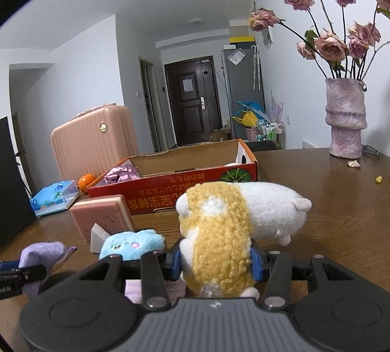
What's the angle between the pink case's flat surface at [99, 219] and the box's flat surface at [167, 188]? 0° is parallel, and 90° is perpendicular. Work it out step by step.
Normal (right, down, forward): x=-0.12, y=0.33, z=-0.94
Other normal: x=-0.07, y=0.39, z=-0.92
Result: 5°.
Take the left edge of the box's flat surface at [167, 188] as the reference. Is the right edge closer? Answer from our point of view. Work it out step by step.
Normal (right, down, forward): x=-0.07, y=0.39, z=-0.92
Result: Yes.
